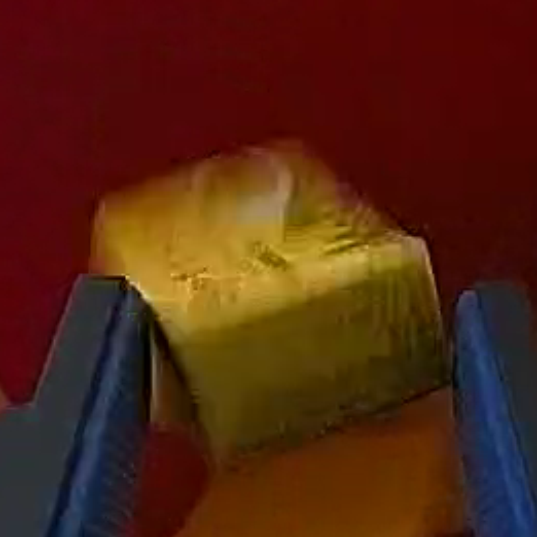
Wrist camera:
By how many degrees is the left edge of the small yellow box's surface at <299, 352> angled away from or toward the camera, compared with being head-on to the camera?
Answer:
toward the camera by 17°
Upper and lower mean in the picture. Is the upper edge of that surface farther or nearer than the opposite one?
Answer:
nearer
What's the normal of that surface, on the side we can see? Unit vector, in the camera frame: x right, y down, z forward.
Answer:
(0.24, 0.35, -0.90)
